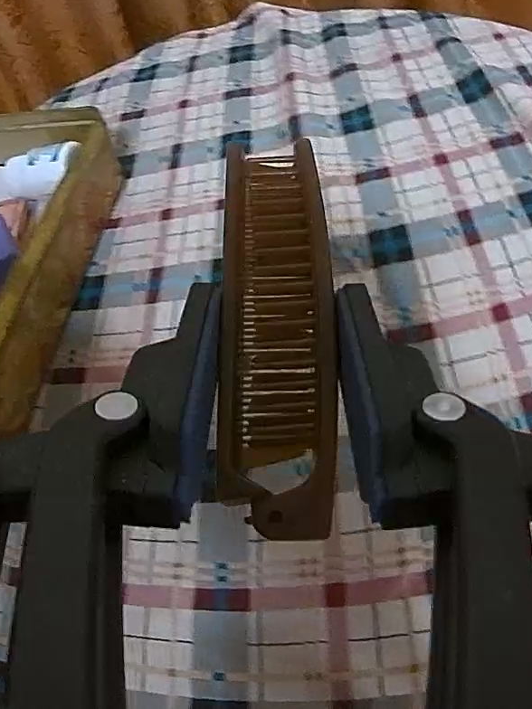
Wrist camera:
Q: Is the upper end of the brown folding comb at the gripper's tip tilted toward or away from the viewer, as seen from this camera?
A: away
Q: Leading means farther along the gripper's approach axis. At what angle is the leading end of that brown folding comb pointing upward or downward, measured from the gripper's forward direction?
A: up by 35 degrees
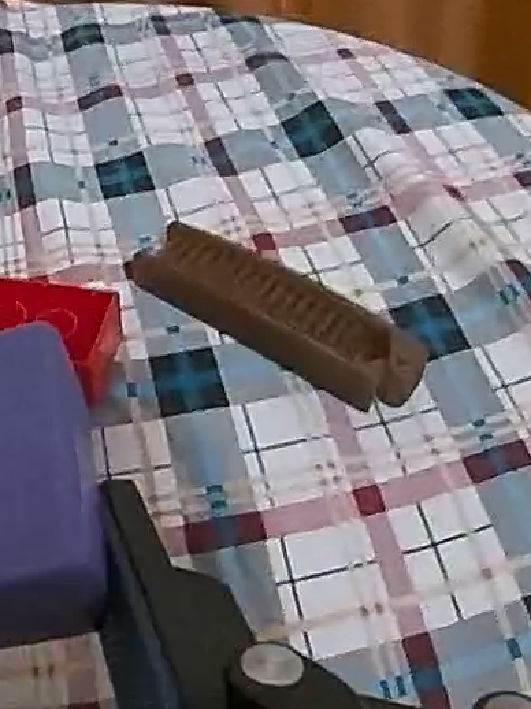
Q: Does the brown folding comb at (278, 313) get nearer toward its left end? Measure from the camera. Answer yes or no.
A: no
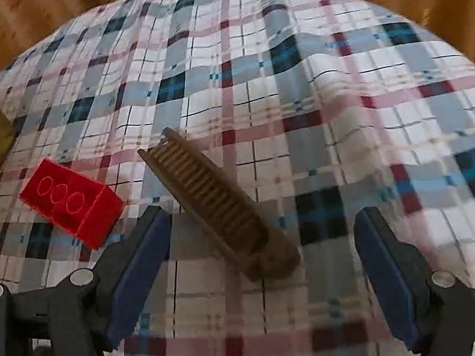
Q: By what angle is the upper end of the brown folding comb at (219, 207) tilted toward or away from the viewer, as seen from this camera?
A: away by 35 degrees
